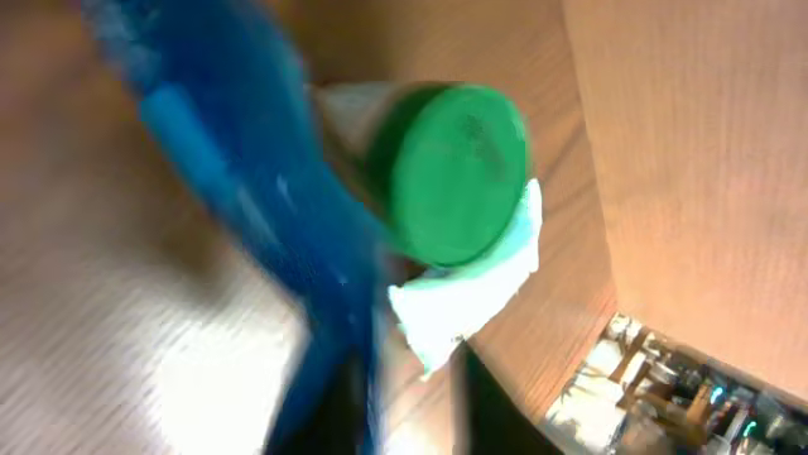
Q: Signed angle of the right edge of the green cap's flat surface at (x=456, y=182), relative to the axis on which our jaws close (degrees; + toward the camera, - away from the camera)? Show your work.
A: Normal (right, down, forward): x=0.55, y=0.27, z=-0.79
Line between the fingertips: x=1.00, y=0.01, z=0.00
Result: -33
